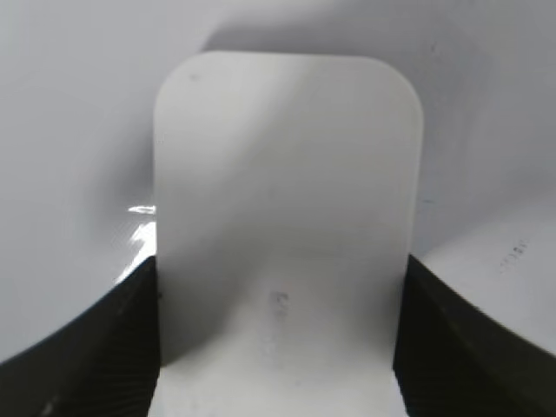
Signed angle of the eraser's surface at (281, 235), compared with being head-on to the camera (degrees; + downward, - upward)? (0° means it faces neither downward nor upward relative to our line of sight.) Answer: 17
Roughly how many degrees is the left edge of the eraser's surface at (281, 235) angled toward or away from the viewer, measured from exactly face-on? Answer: 1 degree toward the viewer.
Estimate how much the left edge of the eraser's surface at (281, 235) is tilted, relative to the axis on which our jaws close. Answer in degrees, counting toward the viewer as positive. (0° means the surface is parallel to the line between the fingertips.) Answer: -1
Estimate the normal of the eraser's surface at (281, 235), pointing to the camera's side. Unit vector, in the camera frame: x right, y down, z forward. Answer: x=0.00, y=0.22, z=-0.97
